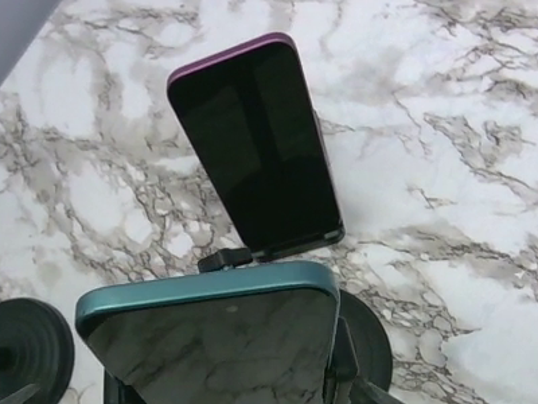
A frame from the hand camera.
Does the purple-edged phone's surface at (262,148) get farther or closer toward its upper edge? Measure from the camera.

closer

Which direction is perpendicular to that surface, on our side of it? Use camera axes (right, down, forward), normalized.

[0.10, 0.71, -0.70]

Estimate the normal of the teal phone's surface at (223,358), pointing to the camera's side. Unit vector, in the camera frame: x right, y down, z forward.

[0.13, 0.73, -0.67]

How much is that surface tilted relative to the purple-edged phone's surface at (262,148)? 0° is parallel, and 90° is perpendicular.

3 degrees

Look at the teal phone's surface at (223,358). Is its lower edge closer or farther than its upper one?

farther

